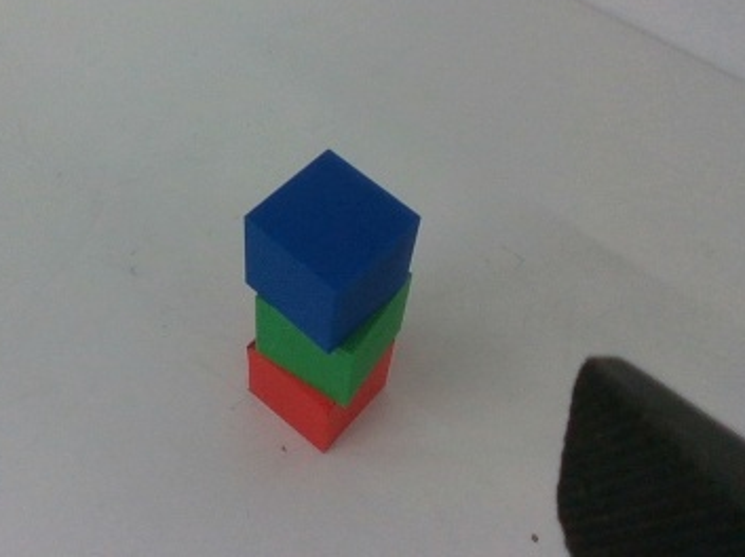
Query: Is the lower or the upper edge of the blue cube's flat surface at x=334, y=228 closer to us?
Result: lower
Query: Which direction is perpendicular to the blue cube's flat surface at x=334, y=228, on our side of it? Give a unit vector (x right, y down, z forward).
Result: x=0.09, y=-0.48, z=-0.87
